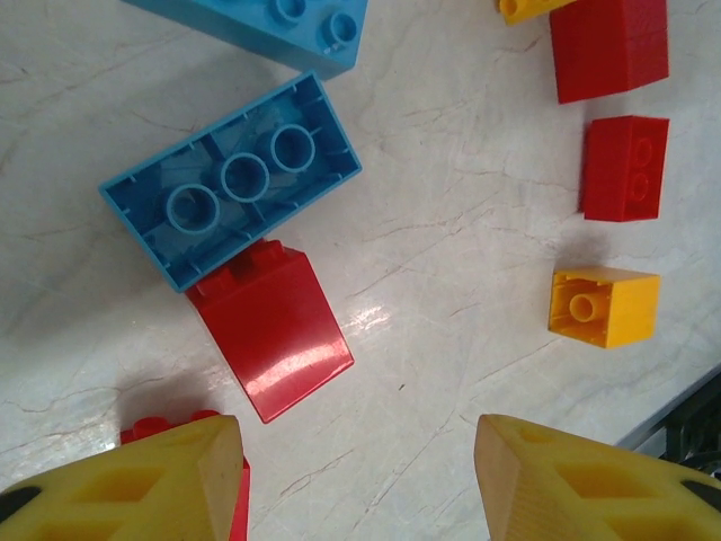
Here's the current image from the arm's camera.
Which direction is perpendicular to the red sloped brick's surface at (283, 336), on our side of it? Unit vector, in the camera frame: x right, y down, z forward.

[0.48, 0.16, -0.86]

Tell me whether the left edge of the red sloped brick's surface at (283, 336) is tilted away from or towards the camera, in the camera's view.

towards

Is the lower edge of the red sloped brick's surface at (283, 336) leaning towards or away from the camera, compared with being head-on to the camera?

away

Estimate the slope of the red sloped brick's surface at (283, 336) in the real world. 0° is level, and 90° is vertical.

1 degree

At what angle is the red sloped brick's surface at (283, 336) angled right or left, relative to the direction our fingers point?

right by 29 degrees

